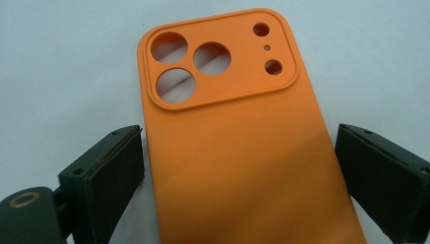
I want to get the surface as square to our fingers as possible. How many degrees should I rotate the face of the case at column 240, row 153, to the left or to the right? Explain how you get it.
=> Normal (right, down, forward): (0.00, -0.25, -0.97)
Fingers: (0.00, -0.30, 0.95)
Result: 0°
